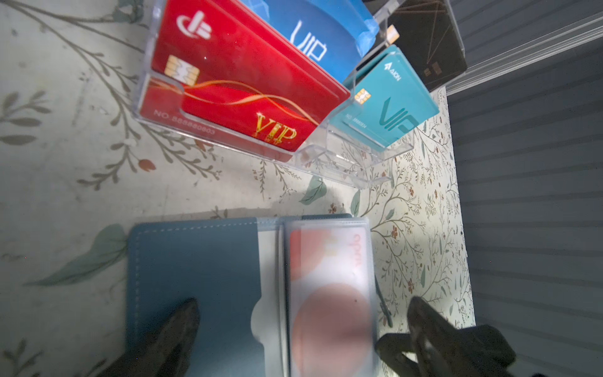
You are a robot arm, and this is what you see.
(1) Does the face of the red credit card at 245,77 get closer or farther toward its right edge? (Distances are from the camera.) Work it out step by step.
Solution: Normal (right, down, forward): (0.30, 0.81, -0.51)
Result: Farther.
